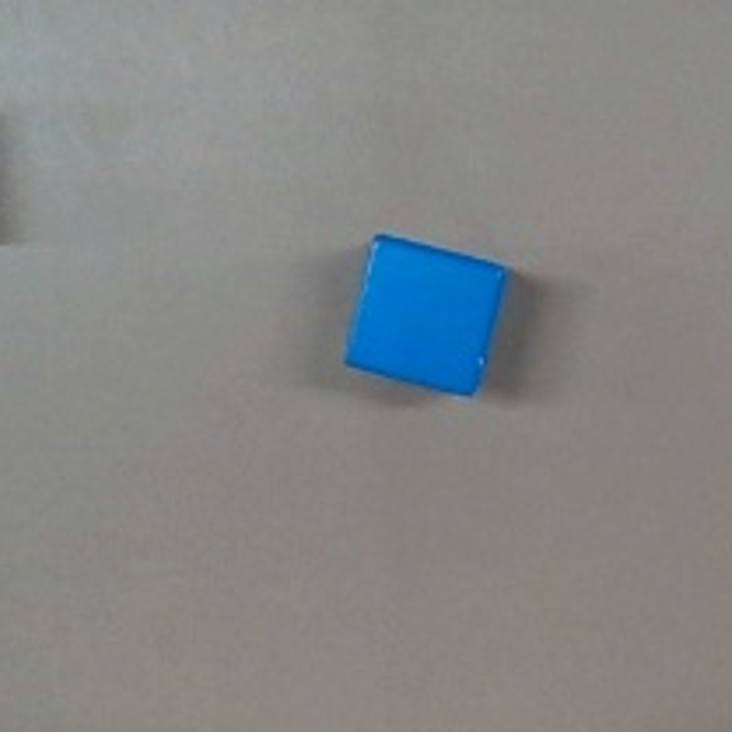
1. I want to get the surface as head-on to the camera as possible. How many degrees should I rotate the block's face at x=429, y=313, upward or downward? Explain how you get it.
Normal (right, down, forward): x=-0.34, y=0.04, z=-0.94
Result: 0 deg
